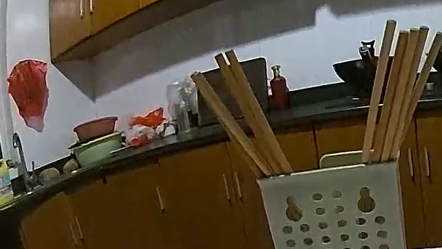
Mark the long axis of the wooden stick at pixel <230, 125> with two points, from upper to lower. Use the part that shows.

<195, 72> and <268, 178>

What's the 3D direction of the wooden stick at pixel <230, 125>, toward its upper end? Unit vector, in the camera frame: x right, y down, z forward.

(-0.59, -0.80, -0.16)

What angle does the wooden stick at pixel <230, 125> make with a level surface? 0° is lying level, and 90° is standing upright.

64°.

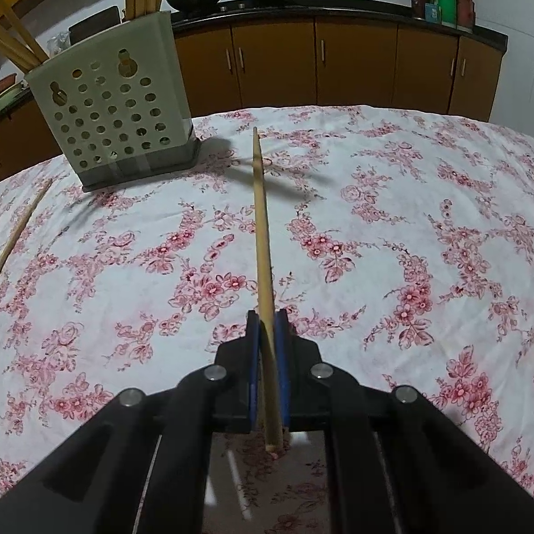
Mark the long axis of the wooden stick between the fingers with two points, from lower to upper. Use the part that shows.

<274, 452> and <256, 127>

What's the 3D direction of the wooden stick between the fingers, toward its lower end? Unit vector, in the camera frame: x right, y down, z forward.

(0.05, 0.75, -0.65)

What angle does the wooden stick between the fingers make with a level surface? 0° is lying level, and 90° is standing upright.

4°.

